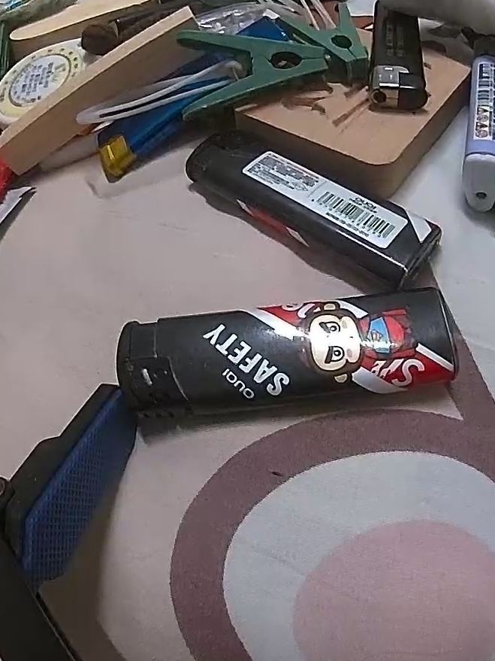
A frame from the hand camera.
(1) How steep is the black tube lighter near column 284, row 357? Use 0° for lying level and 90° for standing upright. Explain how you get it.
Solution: Ends: left column 118, row 380; right column 450, row 326
Axis, right to left (right, down, forward): x=-0.98, y=0.16, z=0.13
Up: x=-0.20, y=-0.48, z=-0.86
Result: 0 degrees
